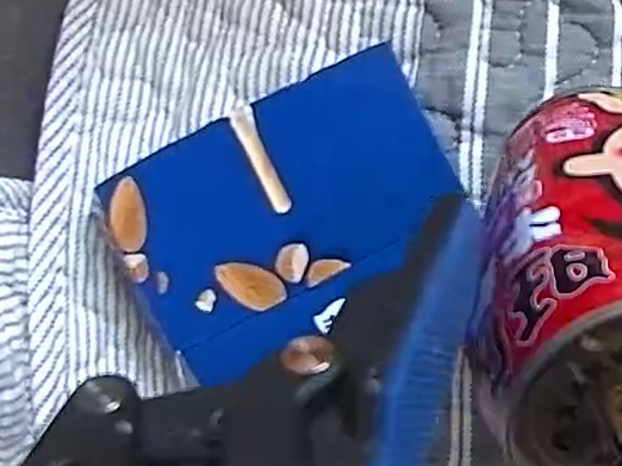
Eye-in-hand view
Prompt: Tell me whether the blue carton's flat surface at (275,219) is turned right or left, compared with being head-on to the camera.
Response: left

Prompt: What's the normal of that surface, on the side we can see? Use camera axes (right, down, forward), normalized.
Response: [-0.12, 0.05, -0.99]

